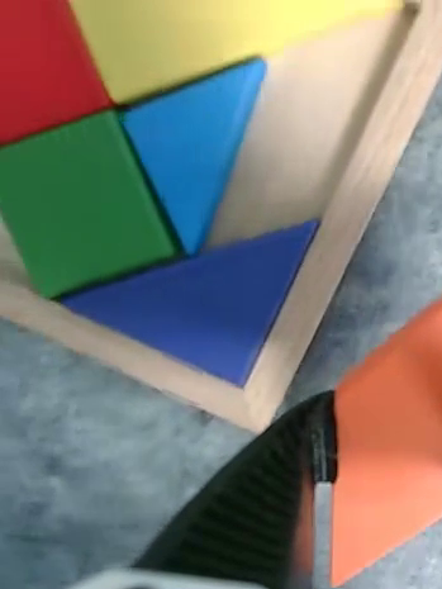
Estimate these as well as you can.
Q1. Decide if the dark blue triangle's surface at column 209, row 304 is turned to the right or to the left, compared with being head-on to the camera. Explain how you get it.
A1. Normal (right, down, forward): [-0.30, 0.24, -0.92]
Result: left

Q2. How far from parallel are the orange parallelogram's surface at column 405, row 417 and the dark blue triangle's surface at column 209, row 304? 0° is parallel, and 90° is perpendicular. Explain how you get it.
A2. Normal (right, down, forward): [-0.25, 0.38, -0.89]
Other normal: [-0.30, 0.24, -0.92]
Result: 9 deg

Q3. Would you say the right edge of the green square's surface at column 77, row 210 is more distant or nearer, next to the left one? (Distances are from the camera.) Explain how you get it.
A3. Normal (right, down, forward): [-0.33, 0.23, -0.92]
Result: nearer

